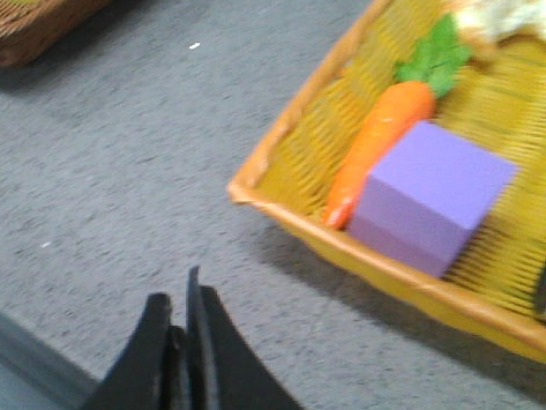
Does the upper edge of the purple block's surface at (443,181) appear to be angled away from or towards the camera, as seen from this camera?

away

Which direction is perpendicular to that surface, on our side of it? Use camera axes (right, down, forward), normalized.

(0.11, -0.61, -0.78)

